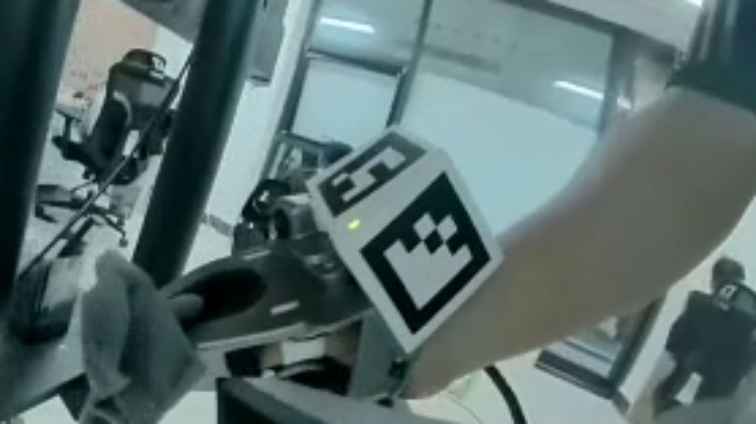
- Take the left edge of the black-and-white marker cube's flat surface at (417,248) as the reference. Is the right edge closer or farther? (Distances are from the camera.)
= Farther
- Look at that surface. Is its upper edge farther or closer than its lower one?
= Closer
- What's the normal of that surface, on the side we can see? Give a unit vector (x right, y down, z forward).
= [0.42, 0.11, -0.90]
